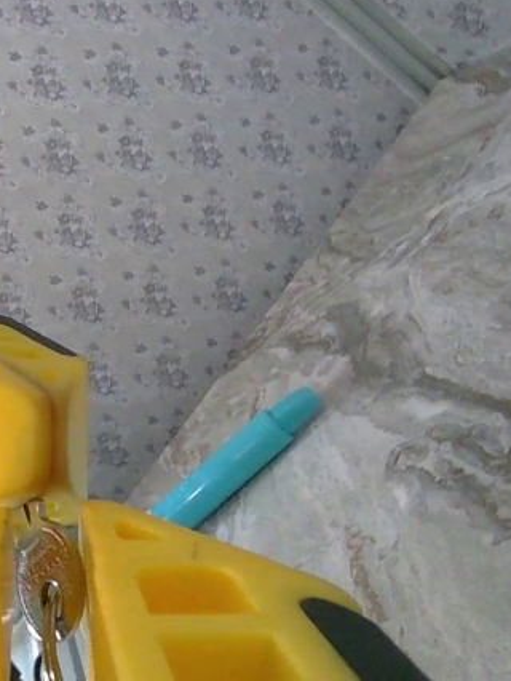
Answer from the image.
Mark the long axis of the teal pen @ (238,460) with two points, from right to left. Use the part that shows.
(314,392) and (163,527)
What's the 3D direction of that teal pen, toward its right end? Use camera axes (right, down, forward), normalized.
(0.71, -0.70, -0.03)
